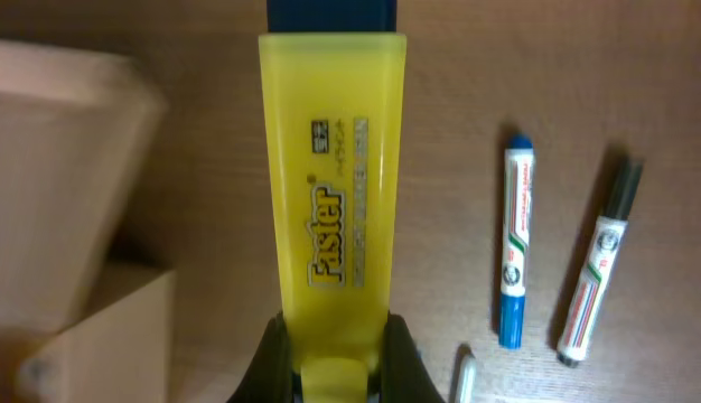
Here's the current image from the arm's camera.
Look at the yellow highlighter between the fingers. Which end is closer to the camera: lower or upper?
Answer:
Upper
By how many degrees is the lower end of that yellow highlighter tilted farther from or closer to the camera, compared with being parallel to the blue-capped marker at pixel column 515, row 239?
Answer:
Farther by 10°
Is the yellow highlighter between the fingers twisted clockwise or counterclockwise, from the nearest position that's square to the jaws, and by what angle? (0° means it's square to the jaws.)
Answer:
0°
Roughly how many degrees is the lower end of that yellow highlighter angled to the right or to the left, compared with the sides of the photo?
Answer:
0°
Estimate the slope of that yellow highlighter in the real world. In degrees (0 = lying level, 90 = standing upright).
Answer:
11°
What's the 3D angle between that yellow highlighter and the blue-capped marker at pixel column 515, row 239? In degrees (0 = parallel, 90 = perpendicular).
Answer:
10°
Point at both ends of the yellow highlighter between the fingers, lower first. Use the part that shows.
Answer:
column 334, row 402 and column 334, row 33
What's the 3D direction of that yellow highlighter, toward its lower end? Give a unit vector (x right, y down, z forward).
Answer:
(-0.01, 0.94, 0.34)
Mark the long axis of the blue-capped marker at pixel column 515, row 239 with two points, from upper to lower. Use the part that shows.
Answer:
column 520, row 134 and column 509, row 348
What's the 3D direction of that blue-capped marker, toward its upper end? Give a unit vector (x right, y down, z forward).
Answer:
(-0.03, -0.99, -0.16)
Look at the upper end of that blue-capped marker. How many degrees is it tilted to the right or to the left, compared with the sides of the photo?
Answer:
Right by 3°
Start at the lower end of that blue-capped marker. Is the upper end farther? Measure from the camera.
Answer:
No
